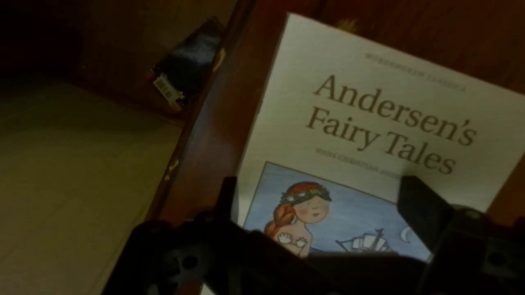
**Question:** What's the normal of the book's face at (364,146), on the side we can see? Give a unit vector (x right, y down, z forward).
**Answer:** (-0.07, 0.31, -0.95)

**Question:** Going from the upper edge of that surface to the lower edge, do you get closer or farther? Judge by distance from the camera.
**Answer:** Farther.

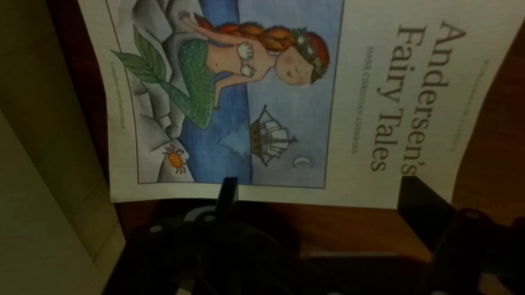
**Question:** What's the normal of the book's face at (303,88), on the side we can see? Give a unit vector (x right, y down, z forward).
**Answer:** (-0.16, 0.51, -0.85)

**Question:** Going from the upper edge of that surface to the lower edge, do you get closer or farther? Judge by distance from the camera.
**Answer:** Farther.

